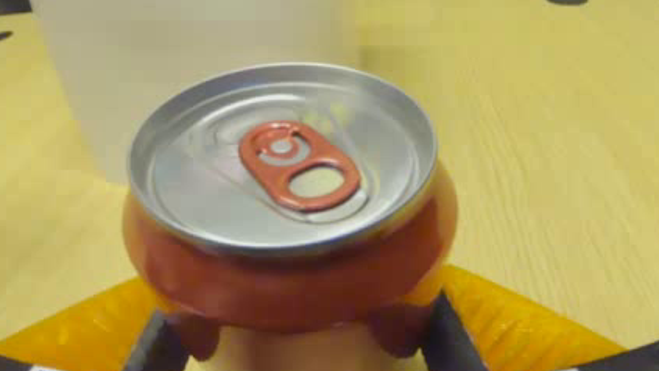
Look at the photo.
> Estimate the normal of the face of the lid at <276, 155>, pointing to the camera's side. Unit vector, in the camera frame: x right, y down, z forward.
(-0.02, -0.53, -0.85)
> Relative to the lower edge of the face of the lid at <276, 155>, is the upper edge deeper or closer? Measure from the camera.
deeper
